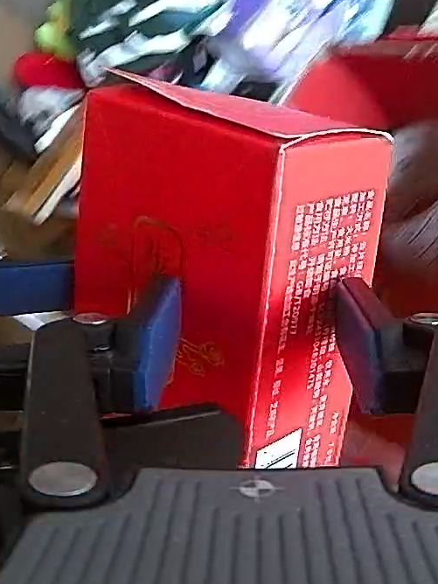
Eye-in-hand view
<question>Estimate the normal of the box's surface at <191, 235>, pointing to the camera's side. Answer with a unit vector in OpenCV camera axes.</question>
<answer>(-0.69, 0.22, -0.69)</answer>
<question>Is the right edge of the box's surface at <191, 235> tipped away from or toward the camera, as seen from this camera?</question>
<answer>toward</answer>
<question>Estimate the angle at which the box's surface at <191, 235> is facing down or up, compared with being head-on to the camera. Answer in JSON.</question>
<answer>{"direction": "down", "degrees": 13}</answer>
